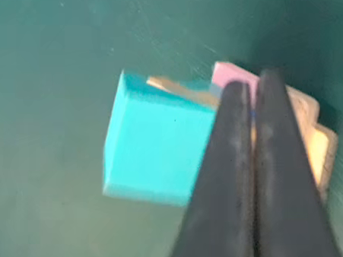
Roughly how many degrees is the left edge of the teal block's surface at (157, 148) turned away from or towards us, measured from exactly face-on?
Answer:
towards by 4°
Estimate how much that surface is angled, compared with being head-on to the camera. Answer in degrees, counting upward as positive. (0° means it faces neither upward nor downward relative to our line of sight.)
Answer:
-21
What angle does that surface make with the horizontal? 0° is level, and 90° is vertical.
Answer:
45°
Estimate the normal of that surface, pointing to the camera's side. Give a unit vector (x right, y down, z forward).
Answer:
(0.09, 0.34, -0.94)
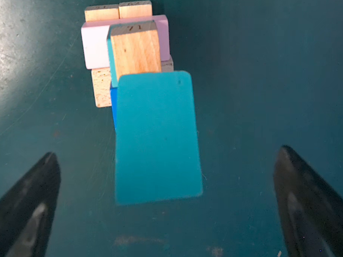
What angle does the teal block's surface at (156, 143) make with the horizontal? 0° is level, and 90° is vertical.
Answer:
38°
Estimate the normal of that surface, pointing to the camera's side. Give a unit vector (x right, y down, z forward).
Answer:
(0.08, -0.02, -1.00)
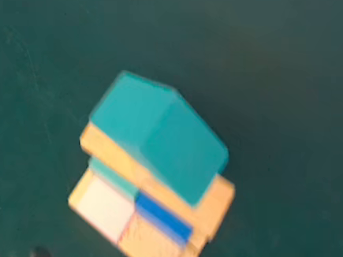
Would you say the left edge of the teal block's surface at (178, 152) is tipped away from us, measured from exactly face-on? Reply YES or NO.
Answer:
NO
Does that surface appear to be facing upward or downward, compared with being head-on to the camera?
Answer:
down
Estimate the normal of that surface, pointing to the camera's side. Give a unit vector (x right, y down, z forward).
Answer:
(0.60, 0.25, -0.76)
